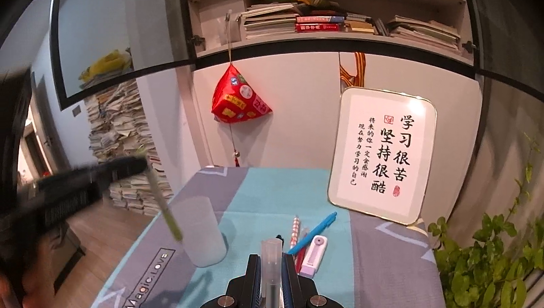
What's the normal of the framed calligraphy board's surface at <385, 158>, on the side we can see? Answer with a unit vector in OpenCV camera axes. (-0.52, -0.02, -0.85)
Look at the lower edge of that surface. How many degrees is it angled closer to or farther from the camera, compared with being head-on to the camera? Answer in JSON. {"direction": "closer", "degrees": 2}
